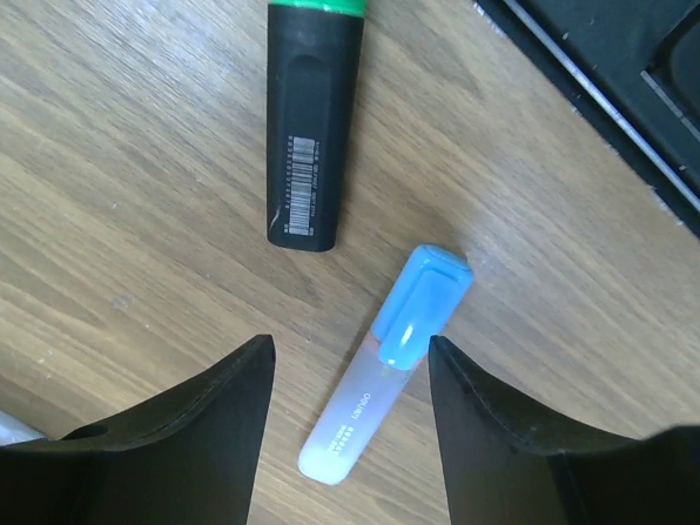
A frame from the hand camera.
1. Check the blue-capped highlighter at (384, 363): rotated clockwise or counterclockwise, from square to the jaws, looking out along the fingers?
clockwise
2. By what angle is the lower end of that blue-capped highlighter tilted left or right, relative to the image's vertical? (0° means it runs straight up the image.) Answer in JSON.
{"direction": "left", "degrees": 31}
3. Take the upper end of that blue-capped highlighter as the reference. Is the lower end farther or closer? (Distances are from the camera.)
farther
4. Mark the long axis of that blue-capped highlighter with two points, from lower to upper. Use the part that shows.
(313, 480) and (450, 253)
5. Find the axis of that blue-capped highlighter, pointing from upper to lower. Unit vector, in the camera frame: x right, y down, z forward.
[-0.40, 0.81, 0.42]
